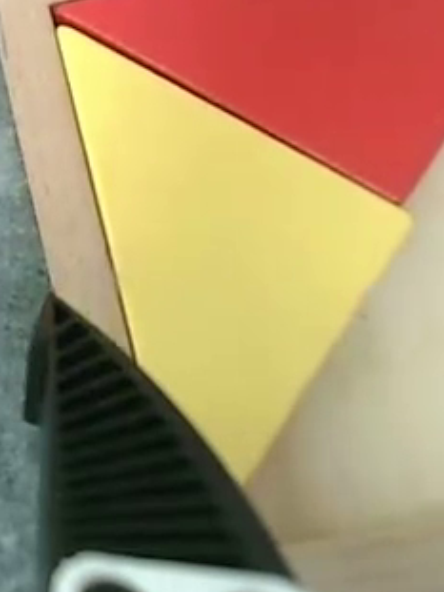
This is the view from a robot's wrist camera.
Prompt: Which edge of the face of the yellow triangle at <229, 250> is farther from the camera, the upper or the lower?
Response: upper

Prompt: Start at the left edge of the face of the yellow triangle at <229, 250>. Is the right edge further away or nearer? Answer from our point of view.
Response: further away

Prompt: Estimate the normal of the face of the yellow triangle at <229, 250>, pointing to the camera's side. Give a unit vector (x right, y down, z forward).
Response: x=0.16, y=-0.13, z=-0.98

